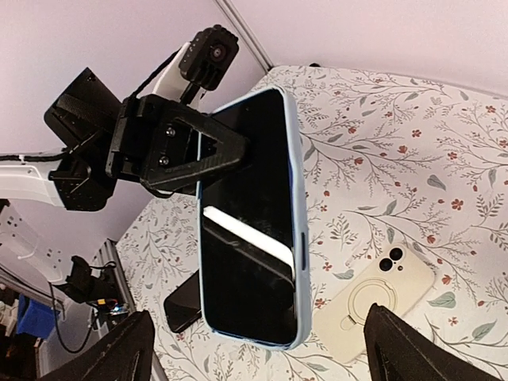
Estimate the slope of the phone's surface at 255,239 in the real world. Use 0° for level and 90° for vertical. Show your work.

Normal (right, down, forward): x=-0.63, y=-0.13, z=-0.77
Up: x=-0.52, y=-0.54, z=-0.66
Result: 26°

